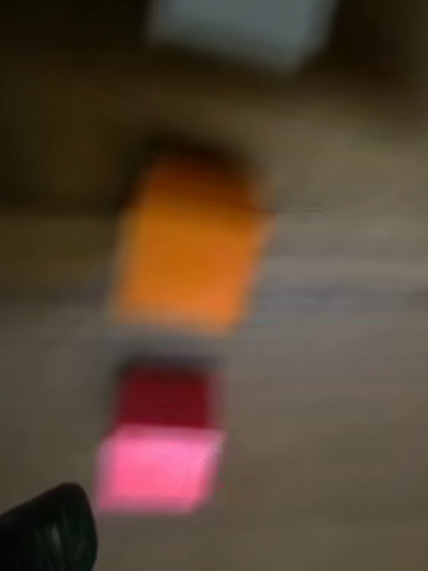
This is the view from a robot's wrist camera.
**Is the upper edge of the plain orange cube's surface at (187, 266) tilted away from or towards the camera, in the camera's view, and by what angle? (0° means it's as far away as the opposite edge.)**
26 deg towards the camera.

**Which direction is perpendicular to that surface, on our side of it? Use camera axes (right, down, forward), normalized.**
(-0.06, 0.47, -0.88)

